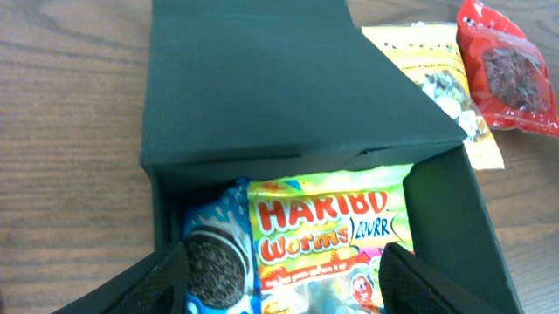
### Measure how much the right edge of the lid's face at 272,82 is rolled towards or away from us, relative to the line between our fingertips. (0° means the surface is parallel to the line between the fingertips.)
9° away from us.

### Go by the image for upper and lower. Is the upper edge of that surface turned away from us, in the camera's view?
Yes.

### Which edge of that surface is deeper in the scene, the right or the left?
The right edge.

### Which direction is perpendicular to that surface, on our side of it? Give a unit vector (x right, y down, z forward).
x=0.16, y=-0.69, z=-0.71

